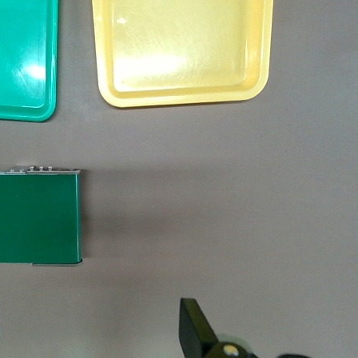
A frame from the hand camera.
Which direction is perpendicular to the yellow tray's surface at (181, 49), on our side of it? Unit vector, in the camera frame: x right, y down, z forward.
(0.20, 0.20, -0.96)
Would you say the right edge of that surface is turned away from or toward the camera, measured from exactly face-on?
away from the camera
